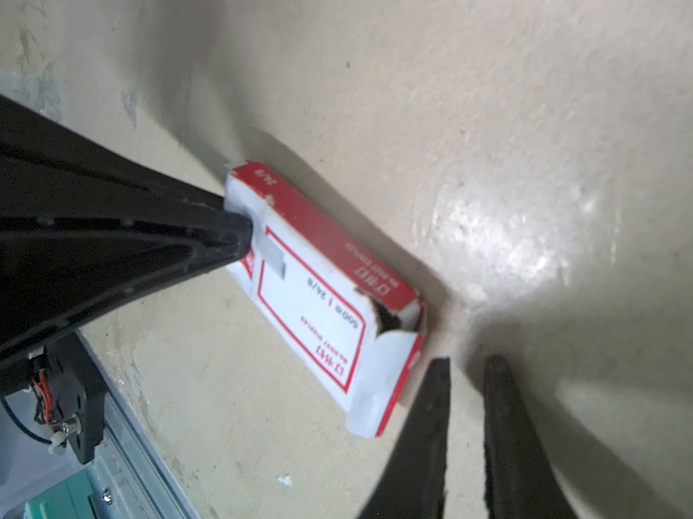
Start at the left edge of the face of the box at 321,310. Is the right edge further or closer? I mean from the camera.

closer

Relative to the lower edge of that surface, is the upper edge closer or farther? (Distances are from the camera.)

closer

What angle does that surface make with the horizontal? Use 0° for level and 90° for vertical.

3 deg

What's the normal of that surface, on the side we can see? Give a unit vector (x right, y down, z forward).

x=-0.74, y=0.33, z=-0.58

